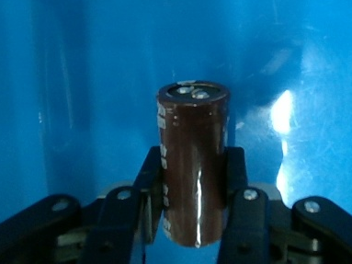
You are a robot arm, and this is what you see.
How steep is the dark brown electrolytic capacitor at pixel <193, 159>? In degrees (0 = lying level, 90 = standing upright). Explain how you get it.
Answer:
Ends: lower <197, 247>; upper <190, 81>
Axis, upper to lower (right, down, forward): [0.06, 0.94, 0.35]
Up: [-0.11, 0.45, -0.89]
Result: 6°
